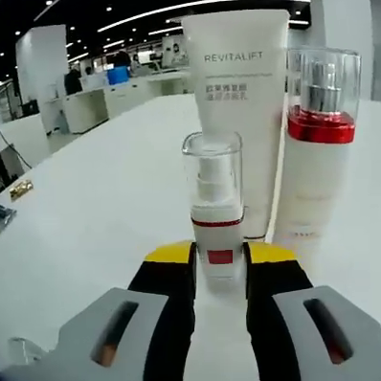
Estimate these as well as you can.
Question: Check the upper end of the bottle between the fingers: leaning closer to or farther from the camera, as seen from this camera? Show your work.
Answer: Ends: upper <211, 131>; lower <223, 279>
Axis, lower to upper (right, down, forward): x=-0.12, y=-0.88, z=-0.46
Result: closer

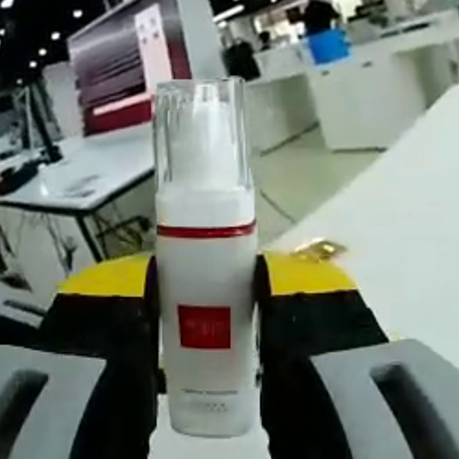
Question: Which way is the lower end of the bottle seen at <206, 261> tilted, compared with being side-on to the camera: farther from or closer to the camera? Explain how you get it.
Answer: Ends: lower <213, 437>; upper <200, 81>
Axis, upper to lower (right, down, forward): x=0.03, y=0.95, z=0.31
Result: farther

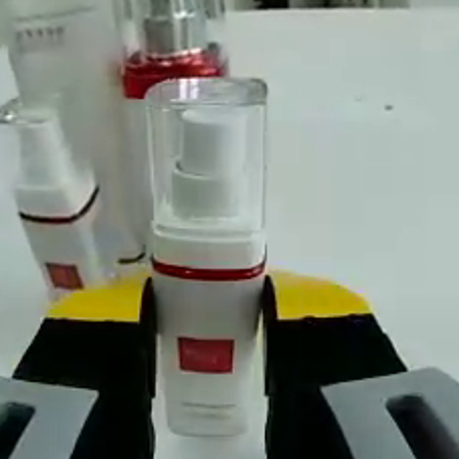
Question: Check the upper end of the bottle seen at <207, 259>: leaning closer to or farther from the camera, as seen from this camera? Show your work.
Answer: Ends: upper <209, 79>; lower <204, 435>
Axis, lower to upper (right, down, forward): x=0.03, y=-0.88, z=-0.47
Result: closer

